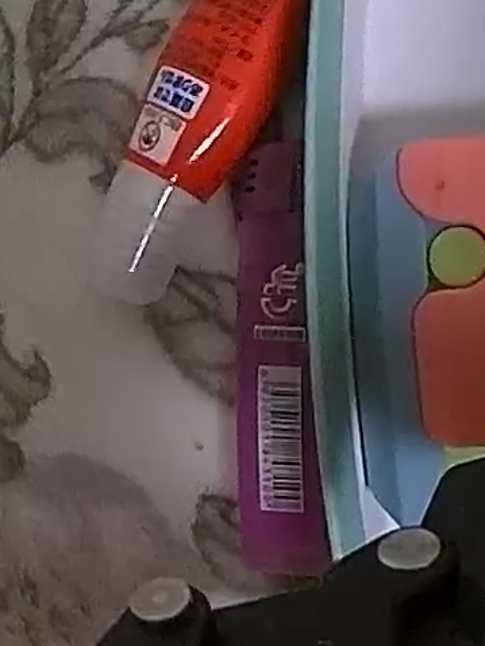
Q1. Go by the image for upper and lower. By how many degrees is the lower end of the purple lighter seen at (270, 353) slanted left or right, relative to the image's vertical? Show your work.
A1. Ends: lower (286, 576); upper (274, 130)
Result: Right by 2 degrees

